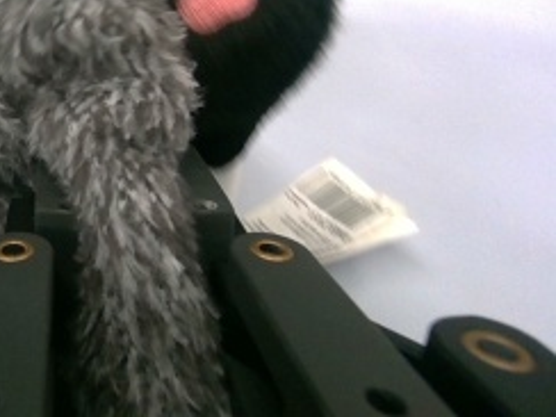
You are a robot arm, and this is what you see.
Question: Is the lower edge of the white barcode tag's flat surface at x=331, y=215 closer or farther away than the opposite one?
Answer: Closer

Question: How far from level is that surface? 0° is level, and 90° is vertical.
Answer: 0°

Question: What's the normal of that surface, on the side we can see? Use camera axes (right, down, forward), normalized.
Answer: x=0.03, y=-0.34, z=-0.94

